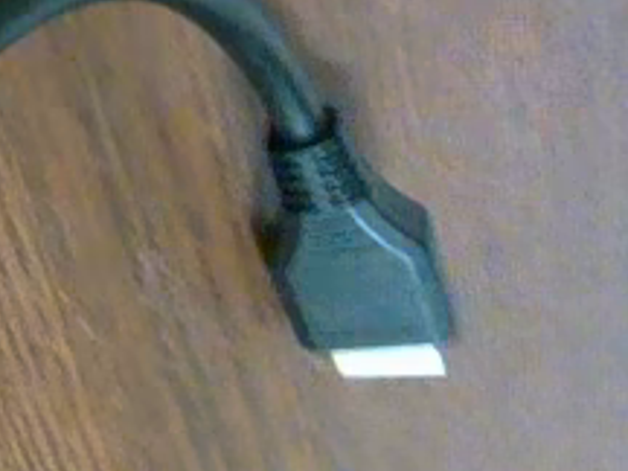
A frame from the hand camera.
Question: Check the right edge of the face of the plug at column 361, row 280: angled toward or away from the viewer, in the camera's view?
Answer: away

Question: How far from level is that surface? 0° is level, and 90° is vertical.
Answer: 40 degrees

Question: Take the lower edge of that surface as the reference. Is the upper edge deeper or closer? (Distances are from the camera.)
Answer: closer

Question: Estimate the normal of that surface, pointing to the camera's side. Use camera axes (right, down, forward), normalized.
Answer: [0.25, 0.59, -0.76]

